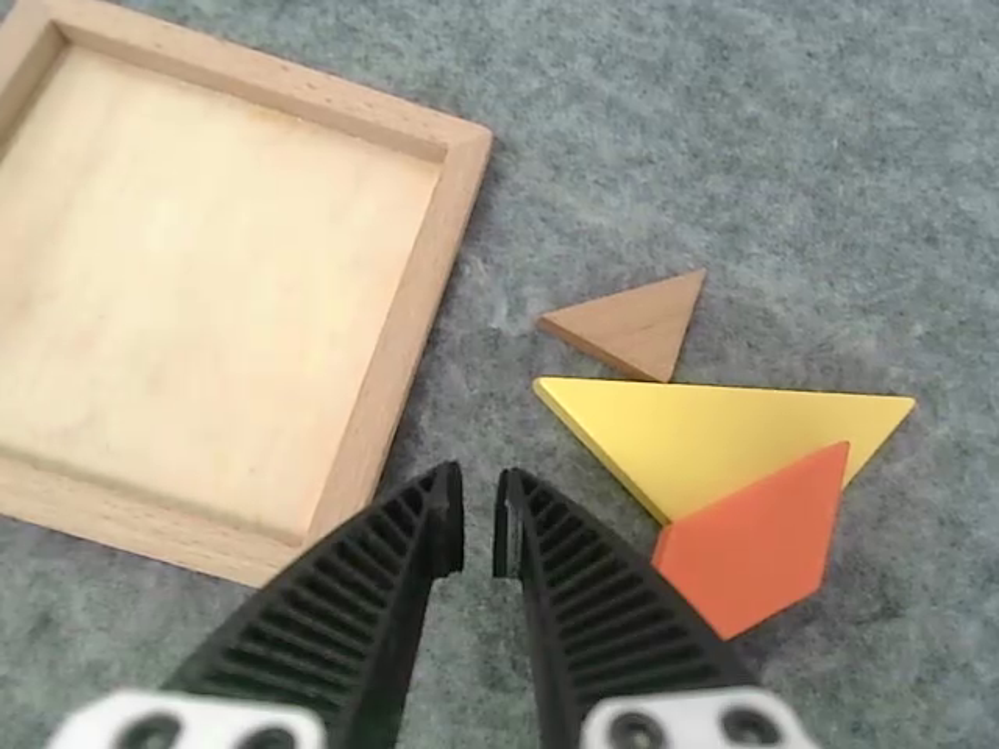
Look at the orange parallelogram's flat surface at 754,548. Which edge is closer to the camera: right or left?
the left edge
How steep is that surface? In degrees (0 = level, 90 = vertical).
2 degrees
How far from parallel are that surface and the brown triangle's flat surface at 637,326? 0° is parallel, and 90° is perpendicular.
8 degrees
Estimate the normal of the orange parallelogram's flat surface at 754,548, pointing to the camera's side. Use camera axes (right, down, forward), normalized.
(0.10, -0.33, -0.94)
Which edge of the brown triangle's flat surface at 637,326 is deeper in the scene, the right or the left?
the right edge
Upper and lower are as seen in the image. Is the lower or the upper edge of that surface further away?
the upper edge
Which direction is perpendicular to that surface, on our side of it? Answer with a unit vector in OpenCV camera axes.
(0.22, -0.28, -0.93)
